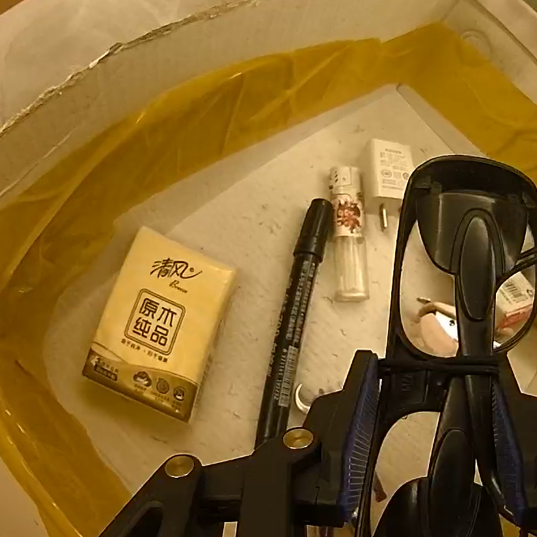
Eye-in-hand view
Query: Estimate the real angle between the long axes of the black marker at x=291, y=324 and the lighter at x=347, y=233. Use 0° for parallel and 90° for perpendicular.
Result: 17 deg
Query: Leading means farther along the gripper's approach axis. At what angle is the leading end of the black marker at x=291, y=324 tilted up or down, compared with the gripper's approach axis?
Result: 48 deg up
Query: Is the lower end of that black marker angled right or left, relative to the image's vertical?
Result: left
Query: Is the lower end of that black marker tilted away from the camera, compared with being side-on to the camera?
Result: no
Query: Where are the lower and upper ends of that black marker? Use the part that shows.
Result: x=267, y=450 and x=323, y=198
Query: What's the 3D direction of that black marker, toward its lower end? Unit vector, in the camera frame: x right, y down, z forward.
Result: (-0.26, 0.90, -0.36)
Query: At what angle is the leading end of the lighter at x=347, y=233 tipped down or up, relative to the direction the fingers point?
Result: 59 deg up
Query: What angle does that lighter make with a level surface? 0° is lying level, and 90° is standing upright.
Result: 4 deg
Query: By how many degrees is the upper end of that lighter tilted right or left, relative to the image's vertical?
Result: 4 deg left
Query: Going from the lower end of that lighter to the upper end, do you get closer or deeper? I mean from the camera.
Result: deeper
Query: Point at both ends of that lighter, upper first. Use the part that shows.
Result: x=344, y=165 and x=352, y=302
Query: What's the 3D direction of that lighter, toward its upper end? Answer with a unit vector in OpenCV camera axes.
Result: (-0.02, -0.96, 0.26)
